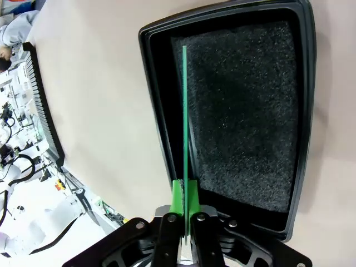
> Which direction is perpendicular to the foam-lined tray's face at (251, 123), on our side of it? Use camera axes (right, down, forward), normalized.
x=-0.65, y=0.37, z=-0.66
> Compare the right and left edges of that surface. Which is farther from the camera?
the left edge
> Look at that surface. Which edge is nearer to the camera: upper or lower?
the upper edge
